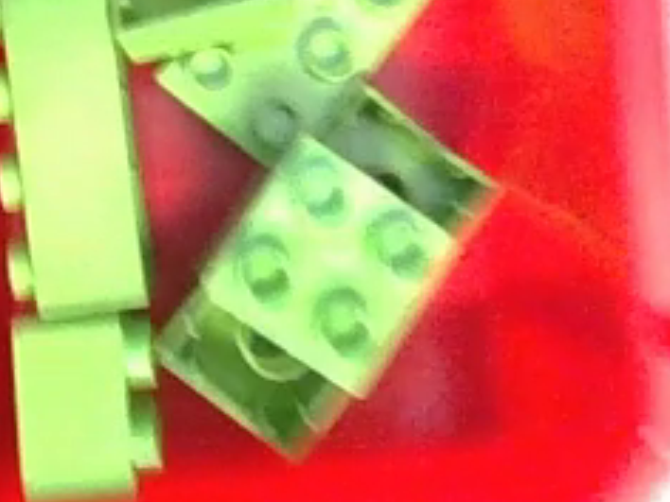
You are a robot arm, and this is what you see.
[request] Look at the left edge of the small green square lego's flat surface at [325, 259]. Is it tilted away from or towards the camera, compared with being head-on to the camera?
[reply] towards
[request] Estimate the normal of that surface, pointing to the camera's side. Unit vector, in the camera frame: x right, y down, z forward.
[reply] (0.17, 0.04, -0.99)
